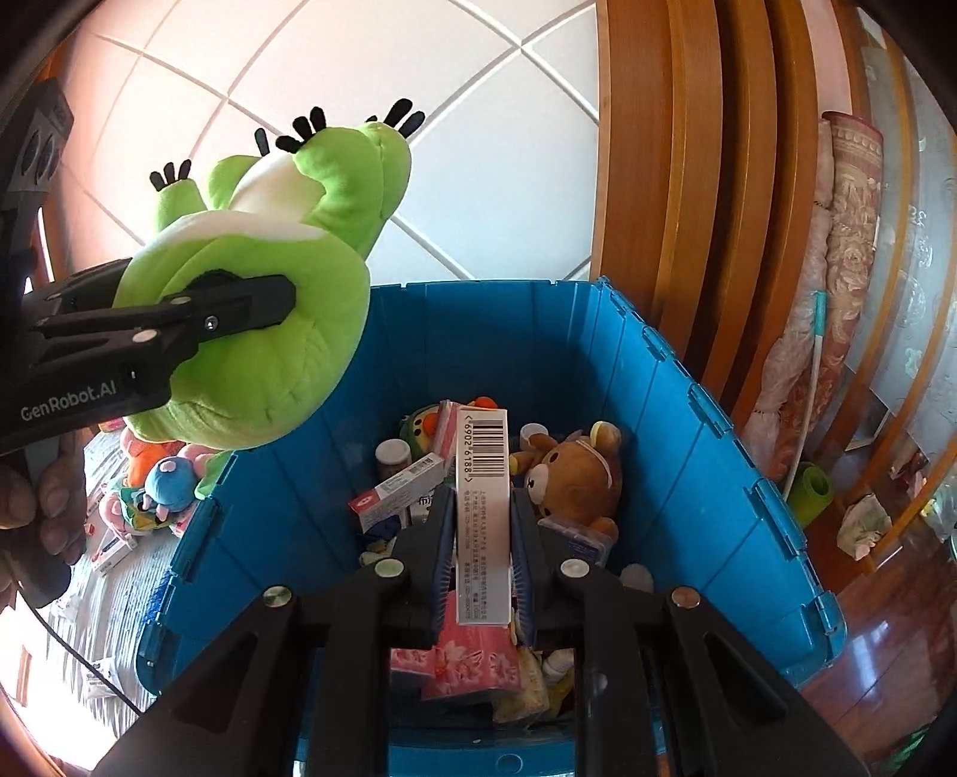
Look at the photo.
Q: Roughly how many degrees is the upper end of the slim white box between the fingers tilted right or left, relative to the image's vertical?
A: 1° left
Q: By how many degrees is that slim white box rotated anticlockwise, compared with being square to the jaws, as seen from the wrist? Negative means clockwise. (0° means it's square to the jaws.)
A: 1
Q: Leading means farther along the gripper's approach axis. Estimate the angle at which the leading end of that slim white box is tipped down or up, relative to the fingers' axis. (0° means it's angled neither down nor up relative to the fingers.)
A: 58° up
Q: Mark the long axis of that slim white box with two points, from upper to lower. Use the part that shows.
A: <480, 405> and <485, 631>
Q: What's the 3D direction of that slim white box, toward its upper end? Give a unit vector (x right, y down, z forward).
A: x=-0.02, y=-0.94, z=0.33
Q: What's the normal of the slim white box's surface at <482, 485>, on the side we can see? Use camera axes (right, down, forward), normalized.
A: x=0.01, y=-0.37, z=-0.93
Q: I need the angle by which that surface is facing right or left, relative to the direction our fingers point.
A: 0°
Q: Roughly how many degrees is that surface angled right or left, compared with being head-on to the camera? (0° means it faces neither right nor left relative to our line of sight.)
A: 1° right
